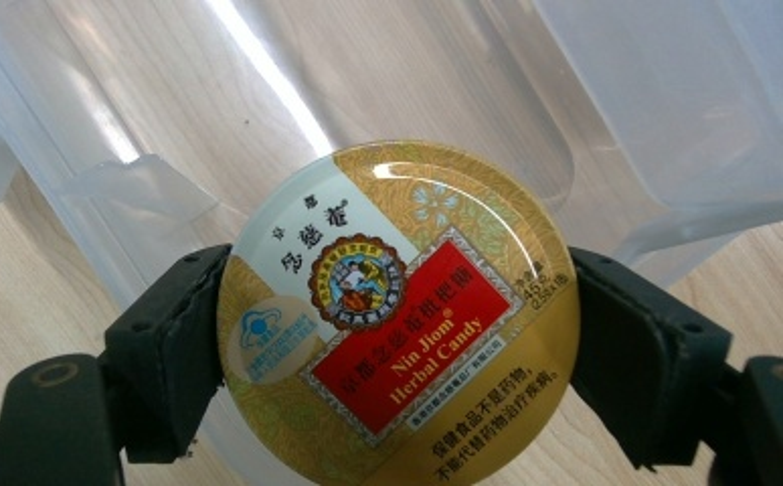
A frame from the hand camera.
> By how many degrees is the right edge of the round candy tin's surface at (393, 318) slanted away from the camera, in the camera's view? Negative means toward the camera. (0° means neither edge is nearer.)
4
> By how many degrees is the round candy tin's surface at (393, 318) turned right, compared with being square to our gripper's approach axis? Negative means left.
-1
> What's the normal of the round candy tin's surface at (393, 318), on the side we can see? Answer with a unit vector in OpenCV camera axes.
(0.07, 0.07, -1.00)
